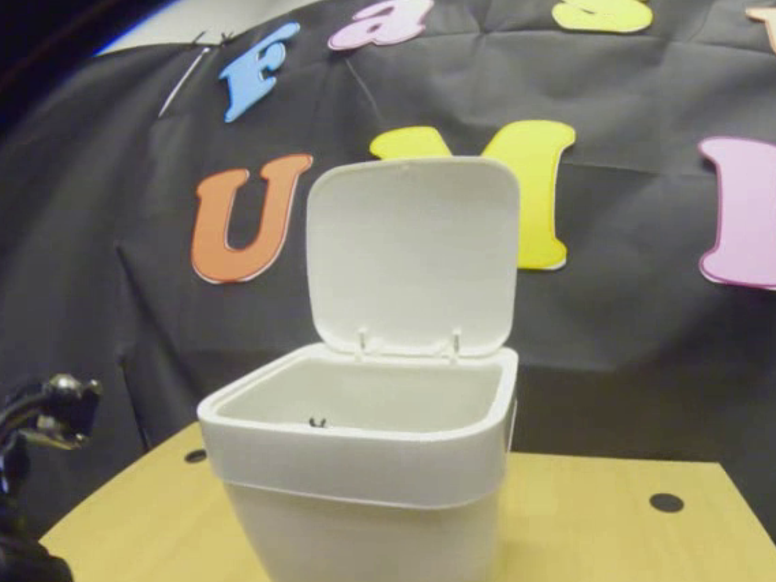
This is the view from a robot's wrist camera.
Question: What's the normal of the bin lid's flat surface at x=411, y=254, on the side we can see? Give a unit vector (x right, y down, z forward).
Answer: [-0.32, 0.15, -0.93]

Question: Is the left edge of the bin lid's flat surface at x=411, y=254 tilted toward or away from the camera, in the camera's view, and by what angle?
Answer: Away from the camera by 16 degrees.

